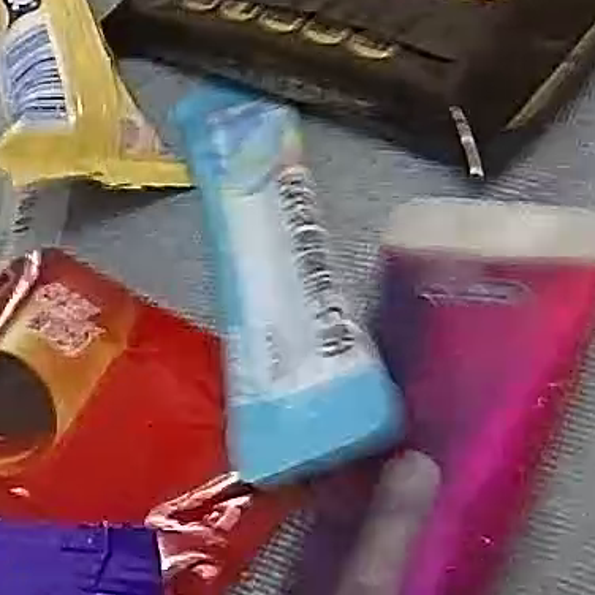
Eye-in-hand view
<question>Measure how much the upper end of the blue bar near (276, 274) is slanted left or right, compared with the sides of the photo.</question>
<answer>15 degrees left</answer>
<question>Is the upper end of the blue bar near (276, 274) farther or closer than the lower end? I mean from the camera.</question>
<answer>farther</answer>
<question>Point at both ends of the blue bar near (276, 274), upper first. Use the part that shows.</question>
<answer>(218, 75) and (327, 475)</answer>
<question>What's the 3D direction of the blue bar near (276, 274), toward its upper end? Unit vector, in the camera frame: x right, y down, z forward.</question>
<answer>[-0.17, -0.63, 0.76]</answer>
